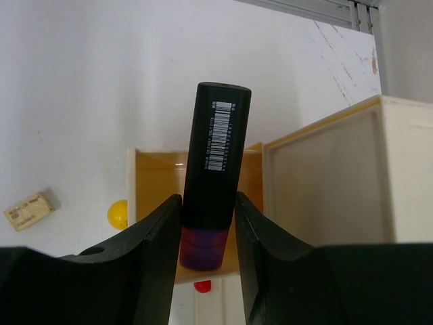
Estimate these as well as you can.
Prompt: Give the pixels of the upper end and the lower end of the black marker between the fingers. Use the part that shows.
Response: (227,84) and (197,269)

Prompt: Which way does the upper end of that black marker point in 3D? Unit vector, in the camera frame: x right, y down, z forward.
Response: (0.15, -0.93, -0.34)

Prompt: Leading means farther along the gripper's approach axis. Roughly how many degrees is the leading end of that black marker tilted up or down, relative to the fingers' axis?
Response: 60° up

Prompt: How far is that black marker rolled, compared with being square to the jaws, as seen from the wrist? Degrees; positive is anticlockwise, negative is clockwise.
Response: -11

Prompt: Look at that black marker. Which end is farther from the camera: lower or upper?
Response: the lower end

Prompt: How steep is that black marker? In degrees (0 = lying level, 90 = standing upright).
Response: 30°

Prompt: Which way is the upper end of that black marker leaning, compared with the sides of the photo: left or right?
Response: right

